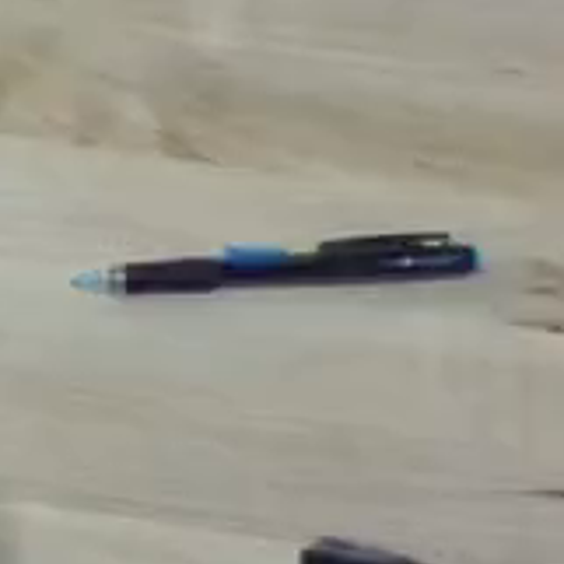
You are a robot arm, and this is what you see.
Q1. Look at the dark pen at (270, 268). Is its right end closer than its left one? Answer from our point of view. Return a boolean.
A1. false

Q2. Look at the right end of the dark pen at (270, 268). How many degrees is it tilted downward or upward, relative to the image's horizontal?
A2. upward by 5 degrees

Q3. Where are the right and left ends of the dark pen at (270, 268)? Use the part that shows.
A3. (478, 251) and (75, 284)

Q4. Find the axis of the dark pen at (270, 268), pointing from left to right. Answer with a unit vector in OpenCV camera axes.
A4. (0.99, -0.06, 0.16)

